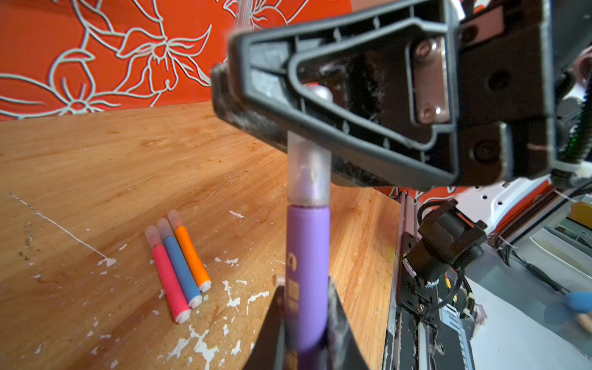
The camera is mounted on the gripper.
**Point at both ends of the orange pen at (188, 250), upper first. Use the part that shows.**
(171, 210) and (207, 290)

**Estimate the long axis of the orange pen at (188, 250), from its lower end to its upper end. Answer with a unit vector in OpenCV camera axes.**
(-0.62, -0.59, 0.51)

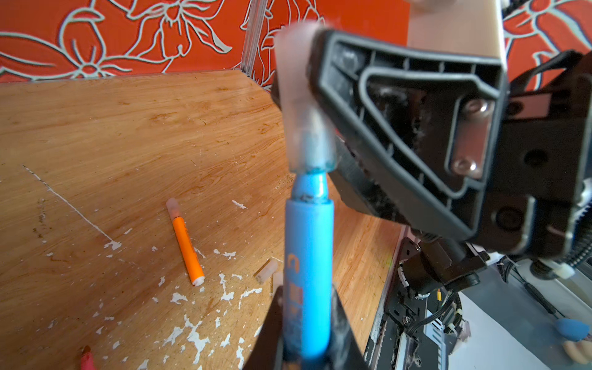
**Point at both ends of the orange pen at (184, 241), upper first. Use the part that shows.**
(169, 198) and (199, 285)

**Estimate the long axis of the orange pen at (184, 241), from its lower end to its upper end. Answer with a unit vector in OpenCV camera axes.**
(-0.54, -0.72, 0.43)

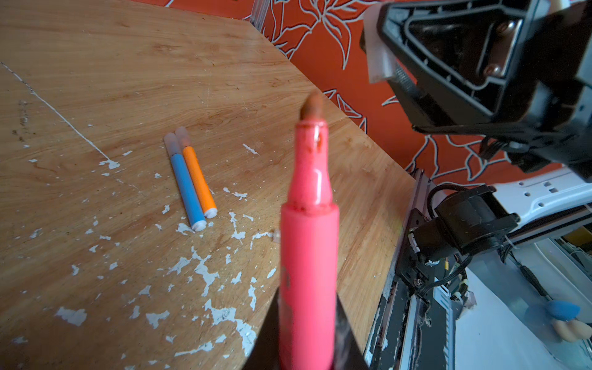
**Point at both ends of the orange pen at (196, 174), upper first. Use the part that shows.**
(179, 127) and (212, 217)

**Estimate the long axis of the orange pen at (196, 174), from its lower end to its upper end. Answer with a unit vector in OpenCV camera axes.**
(-0.49, -0.79, 0.38)

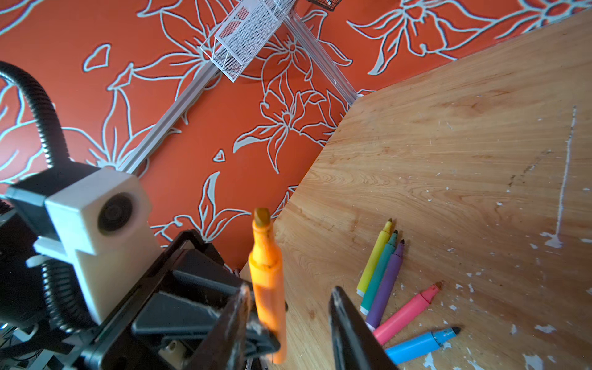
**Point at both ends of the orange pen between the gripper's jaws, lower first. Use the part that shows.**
(280, 363) and (258, 208)

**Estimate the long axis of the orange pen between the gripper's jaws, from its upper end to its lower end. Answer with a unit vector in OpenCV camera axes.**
(0.04, 0.87, 0.49)

